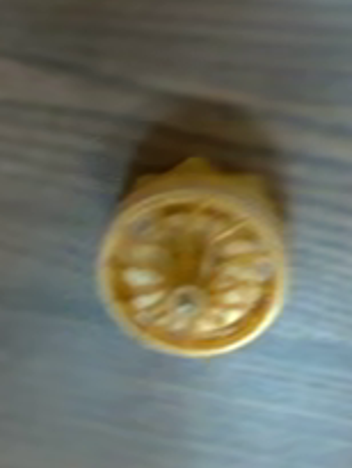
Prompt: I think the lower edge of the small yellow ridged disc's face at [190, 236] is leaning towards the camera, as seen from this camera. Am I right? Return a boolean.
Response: False

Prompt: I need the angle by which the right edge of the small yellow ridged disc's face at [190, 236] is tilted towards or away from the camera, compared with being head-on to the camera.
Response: 7° towards.

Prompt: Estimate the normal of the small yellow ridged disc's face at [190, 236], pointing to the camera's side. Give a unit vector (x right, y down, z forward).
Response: (-0.13, 0.38, -0.91)

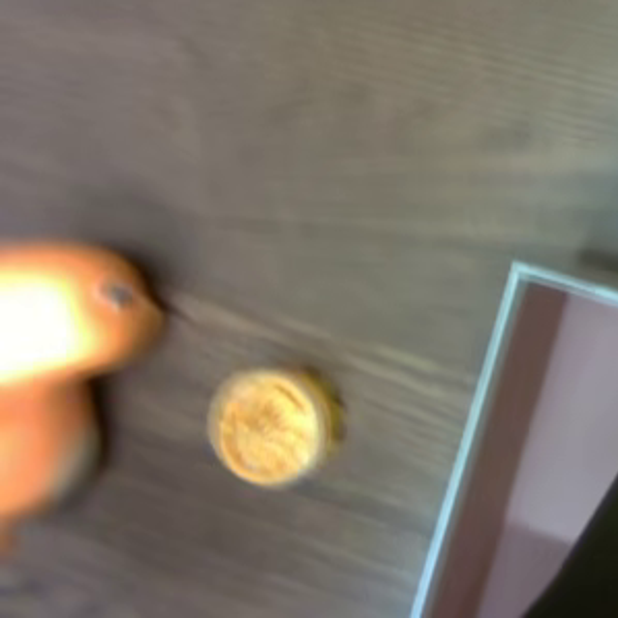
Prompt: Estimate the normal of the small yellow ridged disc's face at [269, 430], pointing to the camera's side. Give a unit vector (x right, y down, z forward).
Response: (-0.55, 0.01, -0.83)

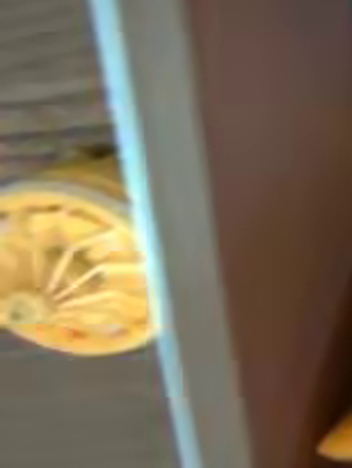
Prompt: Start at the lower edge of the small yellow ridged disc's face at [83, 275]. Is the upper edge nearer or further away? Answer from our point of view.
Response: Nearer.

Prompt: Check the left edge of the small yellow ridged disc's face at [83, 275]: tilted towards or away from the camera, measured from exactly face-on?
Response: Away.

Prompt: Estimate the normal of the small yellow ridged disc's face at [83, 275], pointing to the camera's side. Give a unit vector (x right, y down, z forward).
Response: (-0.50, 0.48, -0.72)

